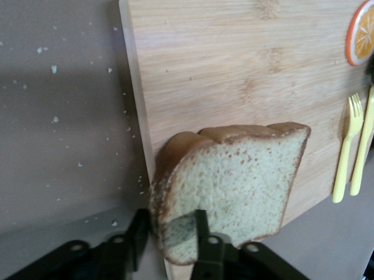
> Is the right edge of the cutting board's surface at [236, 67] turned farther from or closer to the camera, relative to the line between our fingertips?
farther
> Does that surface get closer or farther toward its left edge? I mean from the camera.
closer
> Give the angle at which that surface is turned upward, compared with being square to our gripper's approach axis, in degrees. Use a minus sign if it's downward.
-16
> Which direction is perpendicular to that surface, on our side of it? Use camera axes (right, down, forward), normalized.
[0.49, 0.32, -0.81]
